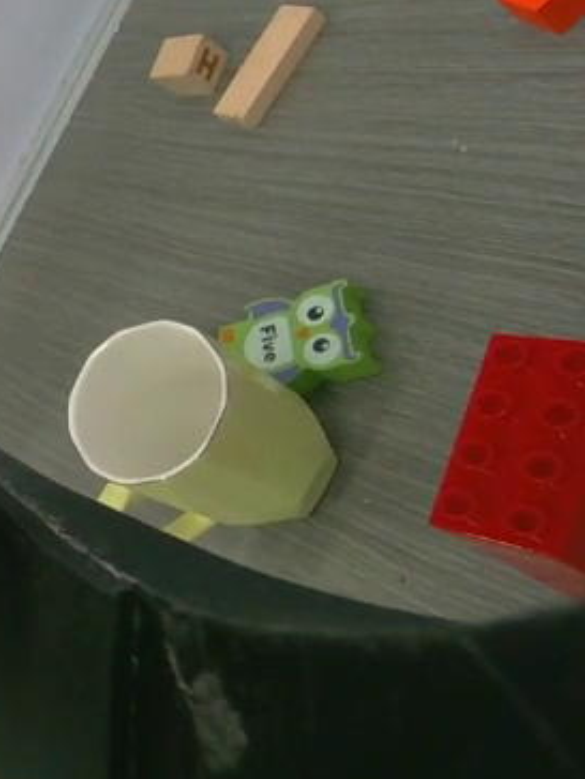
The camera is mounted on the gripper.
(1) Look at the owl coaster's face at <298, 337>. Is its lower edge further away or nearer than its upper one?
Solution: Nearer.
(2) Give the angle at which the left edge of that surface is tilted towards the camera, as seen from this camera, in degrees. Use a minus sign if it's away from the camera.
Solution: -30
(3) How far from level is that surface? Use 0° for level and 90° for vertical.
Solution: 1°.
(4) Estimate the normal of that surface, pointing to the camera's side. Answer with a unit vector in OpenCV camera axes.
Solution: [-0.47, -0.33, -0.82]
